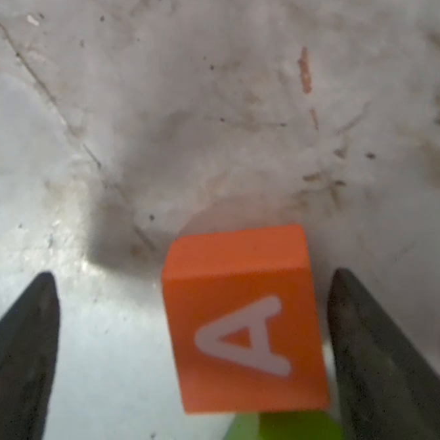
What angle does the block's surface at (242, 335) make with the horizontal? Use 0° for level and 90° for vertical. 1°
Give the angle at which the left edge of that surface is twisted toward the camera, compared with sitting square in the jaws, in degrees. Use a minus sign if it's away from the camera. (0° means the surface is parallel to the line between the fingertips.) -8
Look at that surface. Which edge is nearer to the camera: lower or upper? Upper
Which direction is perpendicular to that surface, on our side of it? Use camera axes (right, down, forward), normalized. [-0.08, 0.46, -0.88]
